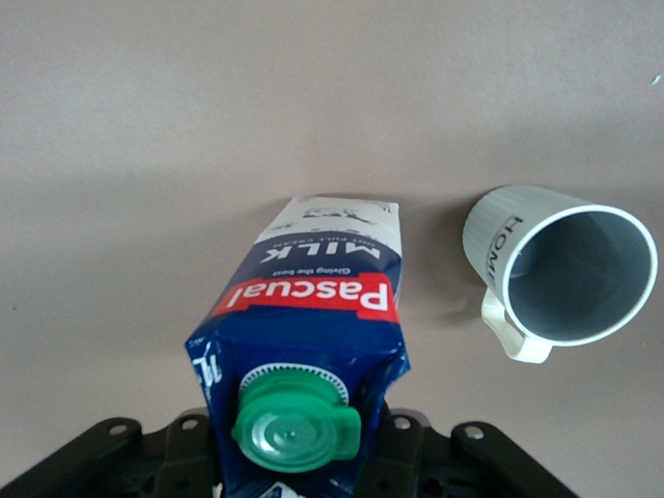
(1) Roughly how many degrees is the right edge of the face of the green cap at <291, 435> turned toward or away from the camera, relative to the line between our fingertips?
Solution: Toward the camera by 3 degrees
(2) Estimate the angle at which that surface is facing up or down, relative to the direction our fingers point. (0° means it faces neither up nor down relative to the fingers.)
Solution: Down by 16 degrees
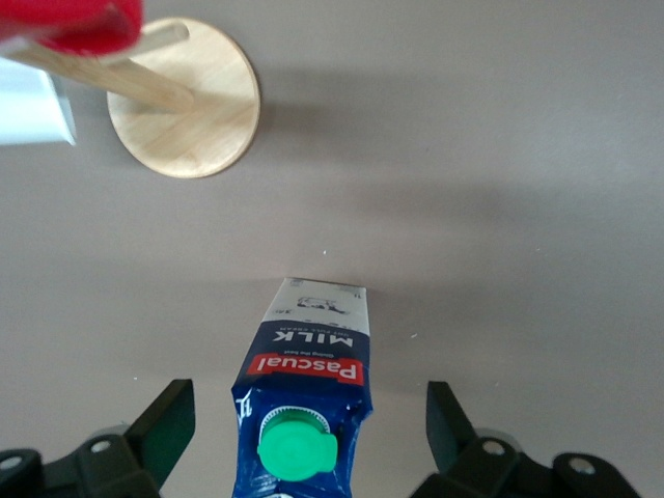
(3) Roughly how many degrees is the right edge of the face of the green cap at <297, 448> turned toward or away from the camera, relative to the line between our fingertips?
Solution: Away from the camera by 3 degrees
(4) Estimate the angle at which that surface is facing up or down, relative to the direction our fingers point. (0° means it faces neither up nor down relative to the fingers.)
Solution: Down by 3 degrees
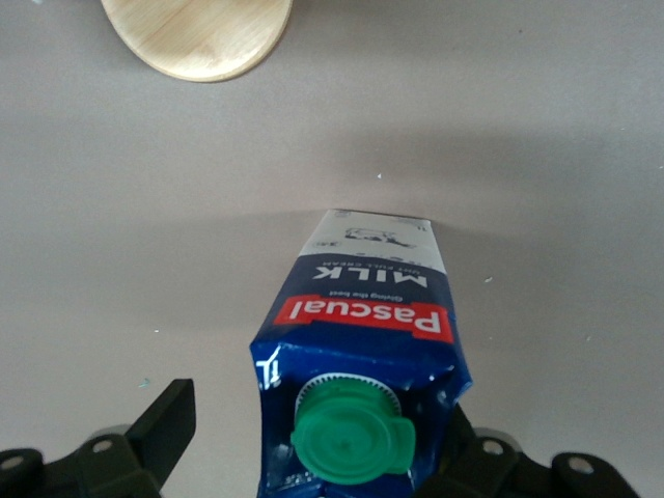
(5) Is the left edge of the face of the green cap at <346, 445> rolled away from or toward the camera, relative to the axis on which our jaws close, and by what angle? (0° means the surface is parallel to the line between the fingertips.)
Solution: Away from the camera by 7 degrees
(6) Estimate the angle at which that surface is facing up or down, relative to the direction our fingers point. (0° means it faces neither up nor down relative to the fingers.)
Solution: Down by 9 degrees
